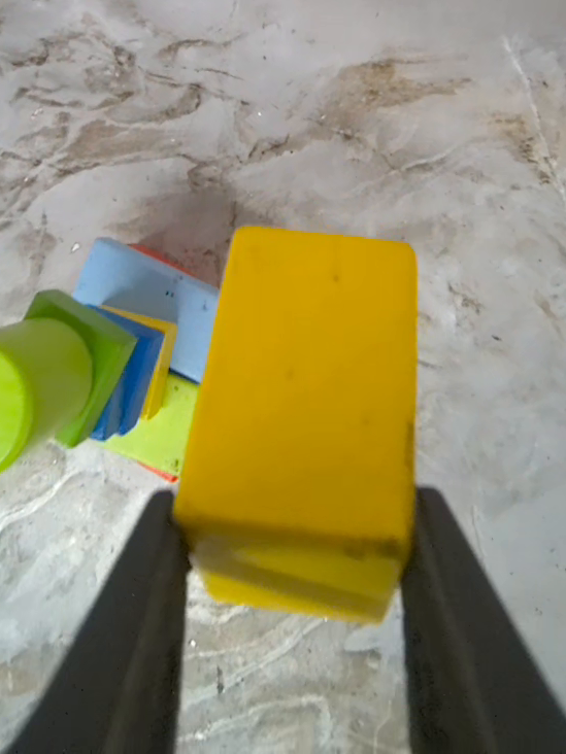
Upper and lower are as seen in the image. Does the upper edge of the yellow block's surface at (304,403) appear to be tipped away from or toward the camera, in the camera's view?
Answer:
away
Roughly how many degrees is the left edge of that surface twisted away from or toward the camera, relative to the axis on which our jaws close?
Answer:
away by 2°
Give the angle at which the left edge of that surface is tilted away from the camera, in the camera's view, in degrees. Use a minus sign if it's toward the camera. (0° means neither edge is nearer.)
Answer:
1
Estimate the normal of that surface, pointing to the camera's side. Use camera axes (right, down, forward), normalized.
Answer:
x=-0.05, y=-0.38, z=-0.92
